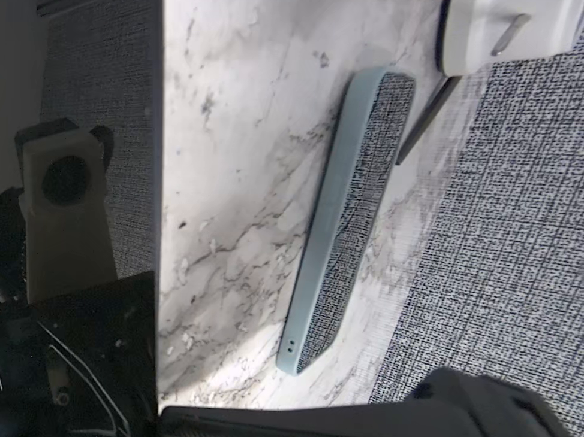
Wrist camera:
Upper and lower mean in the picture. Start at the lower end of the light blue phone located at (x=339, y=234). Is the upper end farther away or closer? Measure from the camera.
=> closer
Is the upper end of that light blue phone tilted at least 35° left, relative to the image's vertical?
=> no
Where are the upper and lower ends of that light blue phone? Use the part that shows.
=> (x=389, y=66) and (x=296, y=376)
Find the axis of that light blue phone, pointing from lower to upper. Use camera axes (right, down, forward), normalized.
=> (0.18, -0.97, -0.15)
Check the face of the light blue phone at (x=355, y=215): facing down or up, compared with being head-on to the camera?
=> down
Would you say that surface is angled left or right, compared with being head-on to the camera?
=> right
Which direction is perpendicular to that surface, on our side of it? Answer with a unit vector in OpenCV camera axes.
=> (0.91, 0.22, -0.34)
